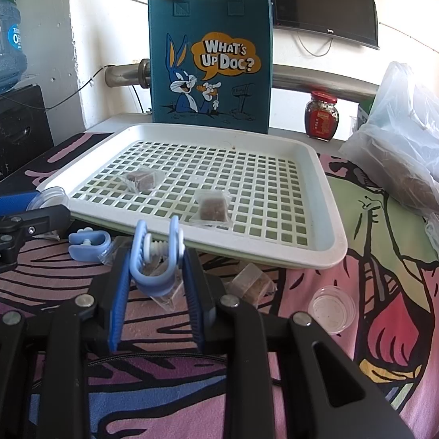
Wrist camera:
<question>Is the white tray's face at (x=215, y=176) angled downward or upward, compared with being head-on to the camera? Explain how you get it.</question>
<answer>Normal (right, down, forward): [0.08, -0.77, -0.63]
Result: Upward.</answer>
